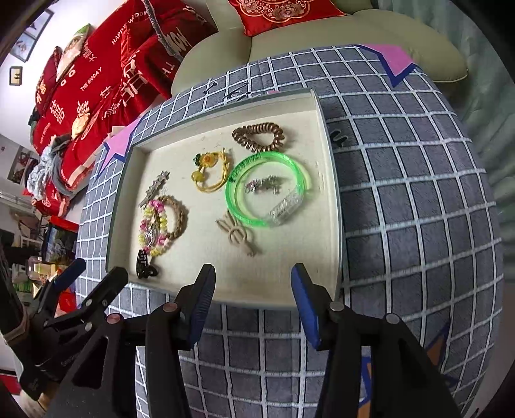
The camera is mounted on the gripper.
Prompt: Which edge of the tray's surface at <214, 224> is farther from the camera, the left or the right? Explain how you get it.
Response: Normal (right, down, forward): [-0.32, -0.29, -0.90]
Result: Left

